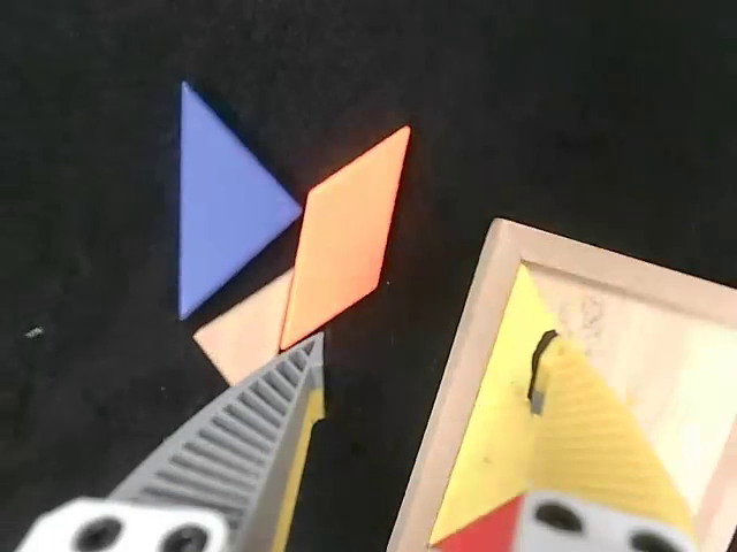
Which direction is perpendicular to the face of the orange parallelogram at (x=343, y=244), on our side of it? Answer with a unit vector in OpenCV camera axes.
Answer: x=0.21, y=0.19, z=-0.96
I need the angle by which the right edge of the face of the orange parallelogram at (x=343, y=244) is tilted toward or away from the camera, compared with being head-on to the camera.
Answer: 10° away.
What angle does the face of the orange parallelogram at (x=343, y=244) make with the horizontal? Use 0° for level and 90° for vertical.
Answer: 5°.
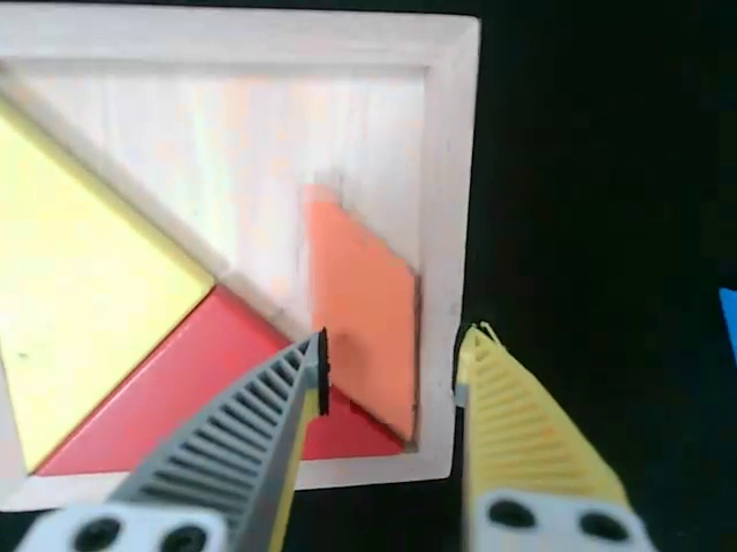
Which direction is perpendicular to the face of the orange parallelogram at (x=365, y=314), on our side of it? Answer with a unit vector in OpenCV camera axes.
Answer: x=0.09, y=0.27, z=-0.96
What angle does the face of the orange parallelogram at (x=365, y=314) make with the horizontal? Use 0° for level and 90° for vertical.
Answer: 3°.
